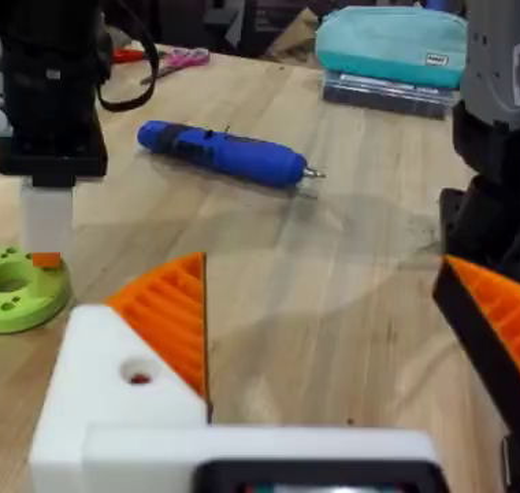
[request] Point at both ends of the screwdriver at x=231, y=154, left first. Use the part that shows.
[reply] x=139, y=129 and x=324, y=179
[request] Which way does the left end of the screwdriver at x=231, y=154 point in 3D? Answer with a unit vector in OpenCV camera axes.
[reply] [-0.92, -0.31, 0.25]
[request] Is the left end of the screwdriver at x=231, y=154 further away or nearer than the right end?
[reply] further away
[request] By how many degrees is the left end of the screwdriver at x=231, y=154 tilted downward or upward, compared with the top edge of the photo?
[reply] up by 15°
